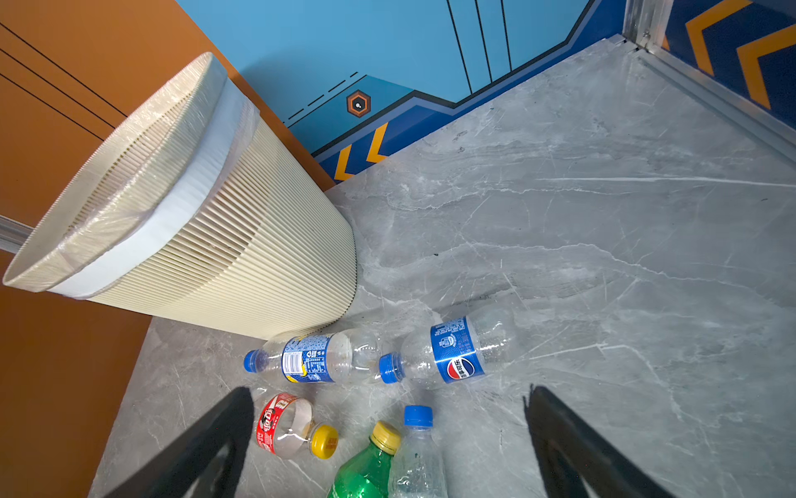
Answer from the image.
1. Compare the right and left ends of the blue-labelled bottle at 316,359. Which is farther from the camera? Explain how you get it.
Ends: right 380,358; left 244,360
Axis, left to right (right, down, forward): [0.90, -0.17, -0.41]
Result: The left end
